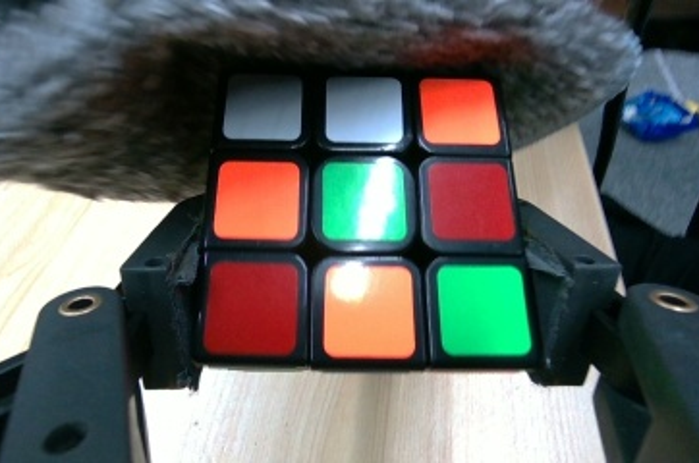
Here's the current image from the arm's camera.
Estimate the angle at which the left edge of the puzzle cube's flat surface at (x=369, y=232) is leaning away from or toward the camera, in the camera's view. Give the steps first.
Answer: Normal (right, down, forward): (0.06, -0.28, -0.96)
Result: Toward by 6 degrees
